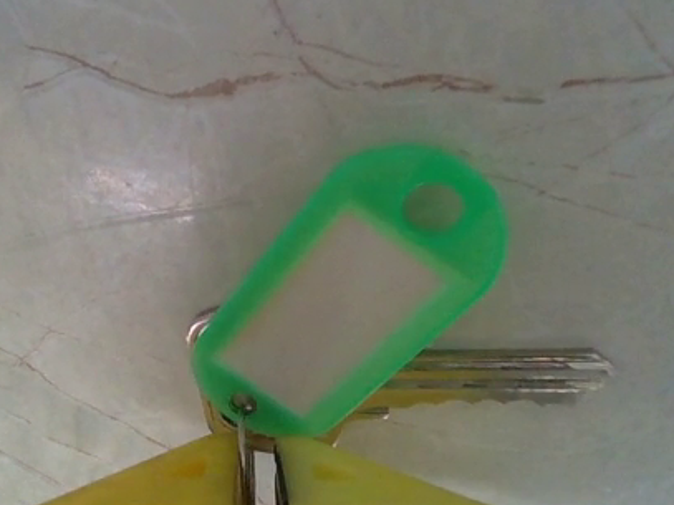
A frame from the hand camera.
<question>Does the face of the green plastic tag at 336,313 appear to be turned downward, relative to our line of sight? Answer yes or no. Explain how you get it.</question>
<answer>Normal (right, down, forward): (-0.14, 0.47, -0.87)
Result: Yes.</answer>
